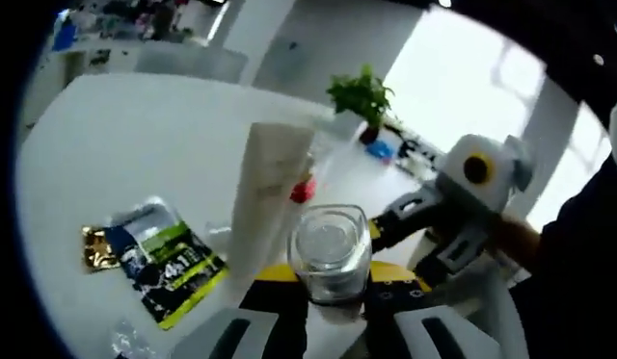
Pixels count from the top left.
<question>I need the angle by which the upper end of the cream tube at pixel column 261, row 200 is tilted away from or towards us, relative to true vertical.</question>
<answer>3 deg away</answer>
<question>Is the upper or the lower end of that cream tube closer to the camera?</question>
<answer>upper</answer>
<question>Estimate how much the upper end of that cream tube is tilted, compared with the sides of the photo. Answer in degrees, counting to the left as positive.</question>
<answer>-15</answer>
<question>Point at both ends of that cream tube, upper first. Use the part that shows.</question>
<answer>column 285, row 120 and column 243, row 280</answer>
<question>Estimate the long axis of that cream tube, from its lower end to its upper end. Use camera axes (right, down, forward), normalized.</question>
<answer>(0.34, -0.83, -0.44)</answer>
